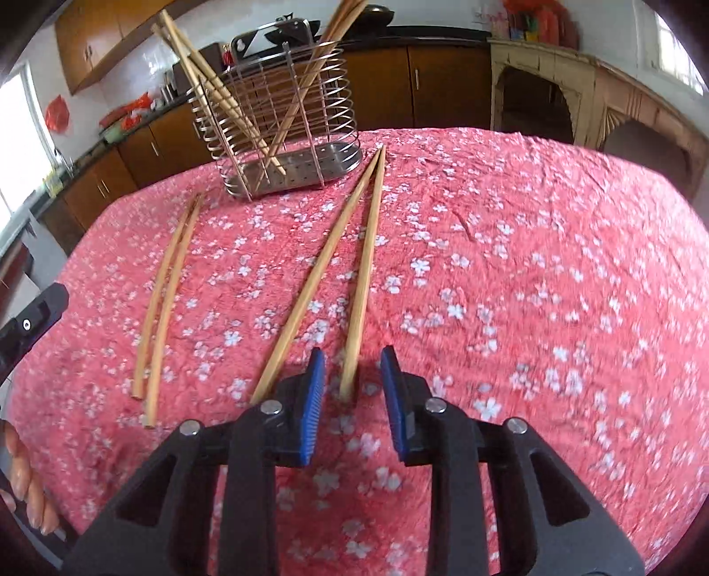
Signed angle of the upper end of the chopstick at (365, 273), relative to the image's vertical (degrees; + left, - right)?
-9

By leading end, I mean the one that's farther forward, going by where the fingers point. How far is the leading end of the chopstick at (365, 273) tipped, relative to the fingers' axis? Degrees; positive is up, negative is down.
39

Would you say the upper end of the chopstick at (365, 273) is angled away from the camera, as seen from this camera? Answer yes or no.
Yes.

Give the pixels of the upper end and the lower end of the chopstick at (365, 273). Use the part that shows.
(384, 145) and (344, 401)

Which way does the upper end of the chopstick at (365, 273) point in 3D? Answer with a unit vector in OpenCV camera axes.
x=0.14, y=-0.79, z=0.59

